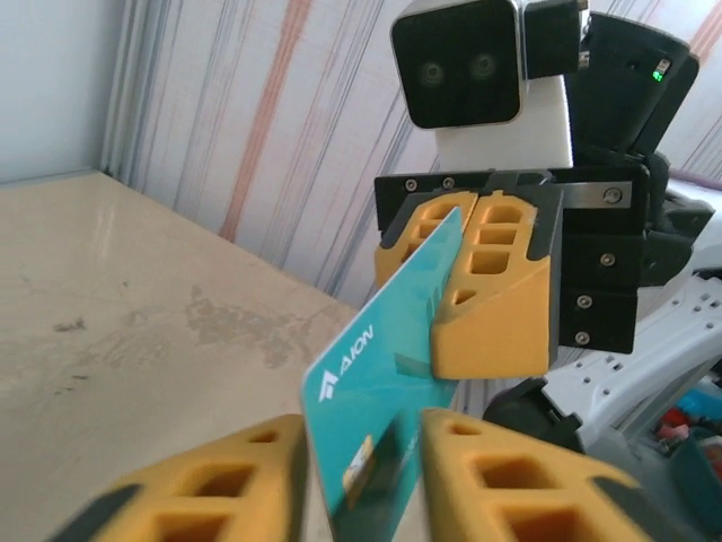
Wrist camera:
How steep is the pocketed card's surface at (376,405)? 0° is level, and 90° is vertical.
59°
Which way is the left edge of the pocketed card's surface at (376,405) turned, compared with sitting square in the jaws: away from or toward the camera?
toward
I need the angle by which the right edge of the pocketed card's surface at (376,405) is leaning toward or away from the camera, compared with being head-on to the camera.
63° away
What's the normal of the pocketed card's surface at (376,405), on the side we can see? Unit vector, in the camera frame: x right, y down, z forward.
[0.86, 0.03, -0.50]
